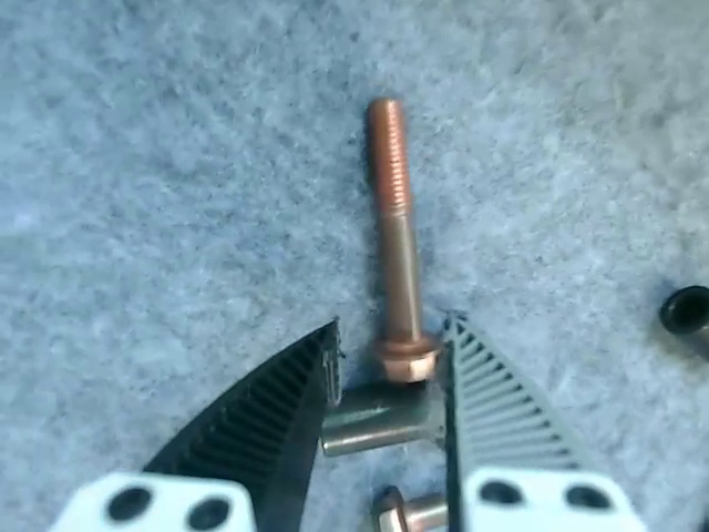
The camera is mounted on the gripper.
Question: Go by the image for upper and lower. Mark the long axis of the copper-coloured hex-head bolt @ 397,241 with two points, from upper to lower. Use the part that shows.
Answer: 386,98 and 408,381

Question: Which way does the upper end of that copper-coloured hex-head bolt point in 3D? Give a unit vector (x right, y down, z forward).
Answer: (-0.09, -0.98, -0.18)

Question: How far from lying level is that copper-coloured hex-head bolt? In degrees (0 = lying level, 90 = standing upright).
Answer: 3 degrees

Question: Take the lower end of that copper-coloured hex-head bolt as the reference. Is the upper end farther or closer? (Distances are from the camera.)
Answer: closer

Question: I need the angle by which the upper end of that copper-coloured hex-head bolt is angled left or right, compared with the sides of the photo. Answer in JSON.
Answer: {"direction": "left", "degrees": 5}

